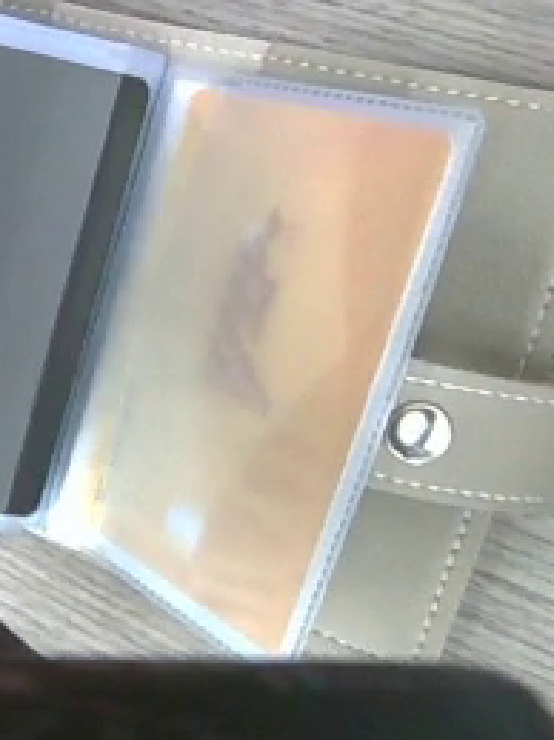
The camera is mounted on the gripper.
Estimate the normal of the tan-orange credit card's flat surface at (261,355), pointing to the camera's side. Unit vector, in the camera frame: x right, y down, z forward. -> x=-0.58, y=-0.02, z=-0.81
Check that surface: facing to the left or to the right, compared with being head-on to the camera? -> to the left
